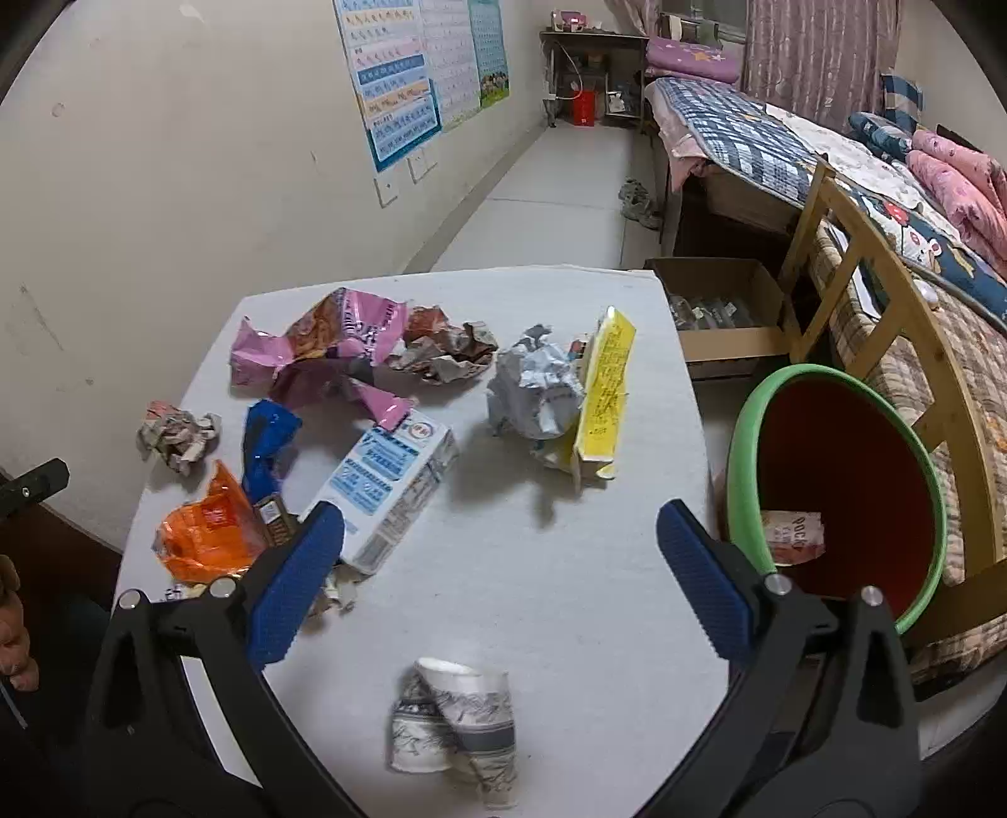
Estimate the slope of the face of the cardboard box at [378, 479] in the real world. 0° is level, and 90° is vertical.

0 degrees

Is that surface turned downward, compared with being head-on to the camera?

No

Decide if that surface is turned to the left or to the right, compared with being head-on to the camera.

Left

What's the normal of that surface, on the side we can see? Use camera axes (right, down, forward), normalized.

(-0.09, -0.57, -0.82)

